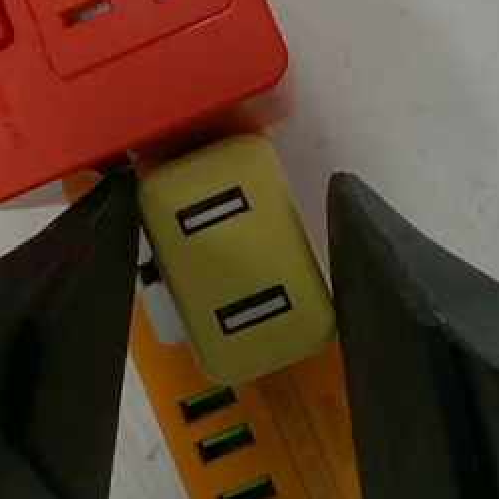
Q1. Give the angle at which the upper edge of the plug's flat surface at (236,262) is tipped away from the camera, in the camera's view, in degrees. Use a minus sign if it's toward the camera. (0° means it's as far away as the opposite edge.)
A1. -6

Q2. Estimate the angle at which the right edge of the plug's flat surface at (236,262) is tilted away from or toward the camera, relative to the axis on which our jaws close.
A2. Toward by 1 degree.

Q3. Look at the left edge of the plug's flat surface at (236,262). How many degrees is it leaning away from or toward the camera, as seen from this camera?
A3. Away by 2 degrees.

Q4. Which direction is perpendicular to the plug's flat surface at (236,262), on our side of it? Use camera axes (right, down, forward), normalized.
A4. x=-0.01, y=0.10, z=-1.00

